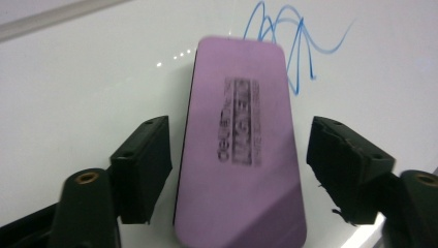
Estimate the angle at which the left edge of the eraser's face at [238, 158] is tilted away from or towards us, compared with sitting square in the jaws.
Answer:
4 deg towards.
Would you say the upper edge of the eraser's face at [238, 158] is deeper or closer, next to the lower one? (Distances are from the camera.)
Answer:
Deeper.
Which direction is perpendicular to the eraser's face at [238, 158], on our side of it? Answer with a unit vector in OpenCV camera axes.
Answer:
(0.07, -0.41, -0.91)
